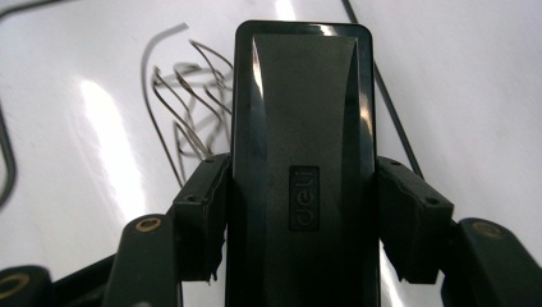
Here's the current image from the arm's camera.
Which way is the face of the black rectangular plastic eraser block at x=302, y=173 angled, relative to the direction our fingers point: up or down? up
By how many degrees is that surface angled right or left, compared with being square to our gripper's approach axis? 0 deg
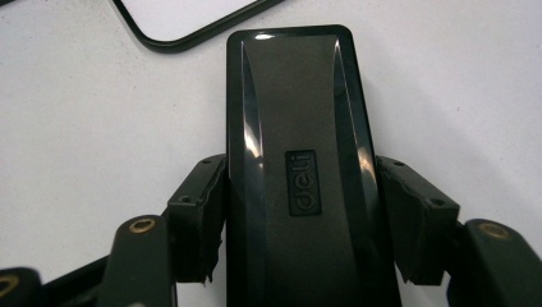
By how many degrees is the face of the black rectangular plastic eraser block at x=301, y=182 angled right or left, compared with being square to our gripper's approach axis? 2 deg left
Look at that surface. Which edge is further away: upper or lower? upper
